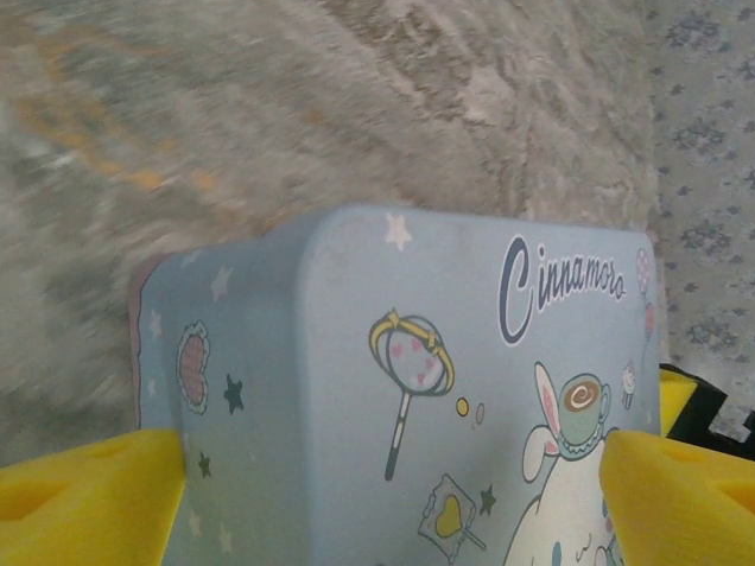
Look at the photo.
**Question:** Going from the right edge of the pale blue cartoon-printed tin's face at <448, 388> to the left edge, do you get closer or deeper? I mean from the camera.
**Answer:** Closer

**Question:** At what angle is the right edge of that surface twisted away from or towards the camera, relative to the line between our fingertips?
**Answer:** 43° away from the camera

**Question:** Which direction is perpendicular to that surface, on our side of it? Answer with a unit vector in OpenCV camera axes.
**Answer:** [0.67, 0.00, -0.74]

